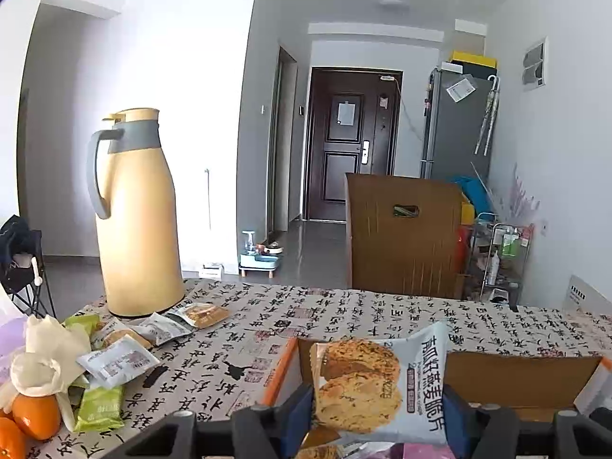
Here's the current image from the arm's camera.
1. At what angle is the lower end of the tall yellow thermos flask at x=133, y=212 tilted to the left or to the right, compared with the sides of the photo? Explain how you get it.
Ends: lower x=151, y=313; upper x=128, y=109
Result: Right by 6°.
